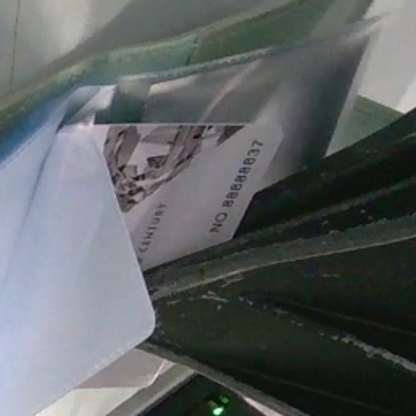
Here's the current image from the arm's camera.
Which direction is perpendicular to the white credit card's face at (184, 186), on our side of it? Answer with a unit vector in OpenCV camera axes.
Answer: x=0.52, y=0.47, z=-0.71
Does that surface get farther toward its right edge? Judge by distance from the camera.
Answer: yes
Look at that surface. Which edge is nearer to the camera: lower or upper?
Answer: upper
